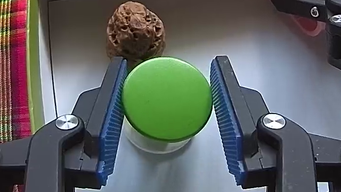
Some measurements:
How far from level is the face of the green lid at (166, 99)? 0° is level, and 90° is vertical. 3°
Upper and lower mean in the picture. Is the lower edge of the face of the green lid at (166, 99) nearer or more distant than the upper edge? Nearer
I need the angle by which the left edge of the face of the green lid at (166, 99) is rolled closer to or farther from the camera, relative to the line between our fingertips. 5° closer to the camera
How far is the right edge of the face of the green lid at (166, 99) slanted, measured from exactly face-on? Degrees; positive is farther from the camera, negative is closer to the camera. 5
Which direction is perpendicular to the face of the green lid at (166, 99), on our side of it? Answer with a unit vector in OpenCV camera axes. (0.10, -0.28, -0.95)
